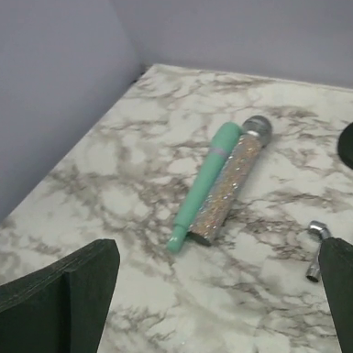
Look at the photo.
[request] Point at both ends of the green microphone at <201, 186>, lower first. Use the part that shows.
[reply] <168, 250> and <233, 122>
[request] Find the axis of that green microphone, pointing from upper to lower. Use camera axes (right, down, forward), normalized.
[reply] (-0.44, 0.80, -0.41)
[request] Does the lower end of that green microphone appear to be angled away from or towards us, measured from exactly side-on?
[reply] Towards us
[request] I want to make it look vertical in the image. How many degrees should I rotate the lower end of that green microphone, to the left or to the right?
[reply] Turn it 27 deg to the right
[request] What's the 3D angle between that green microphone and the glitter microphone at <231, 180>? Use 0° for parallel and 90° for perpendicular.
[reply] 3 deg
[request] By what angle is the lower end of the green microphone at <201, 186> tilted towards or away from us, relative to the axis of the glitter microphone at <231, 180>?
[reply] 0 deg
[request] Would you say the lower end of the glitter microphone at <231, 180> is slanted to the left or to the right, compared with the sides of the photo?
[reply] To the left
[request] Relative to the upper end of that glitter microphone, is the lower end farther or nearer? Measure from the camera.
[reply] Nearer
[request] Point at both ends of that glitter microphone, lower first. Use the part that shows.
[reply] <197, 241> and <265, 117>
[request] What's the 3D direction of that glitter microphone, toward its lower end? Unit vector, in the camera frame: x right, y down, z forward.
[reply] (-0.49, 0.78, -0.40)
